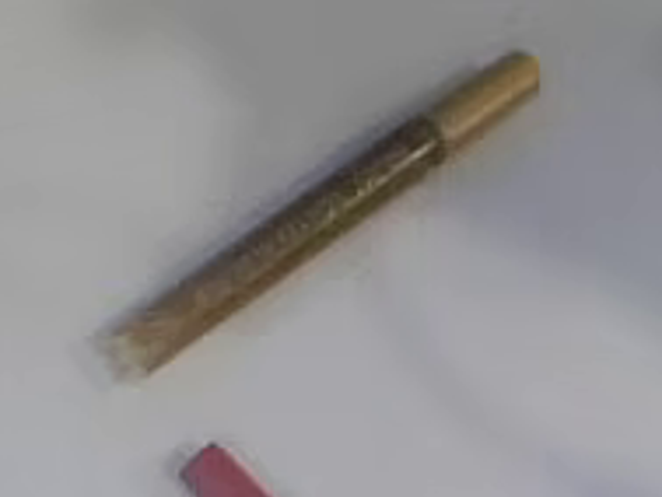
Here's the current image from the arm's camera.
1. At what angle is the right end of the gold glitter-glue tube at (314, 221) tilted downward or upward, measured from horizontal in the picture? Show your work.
Ends: right (538, 62); left (111, 364)
Result: upward by 35 degrees
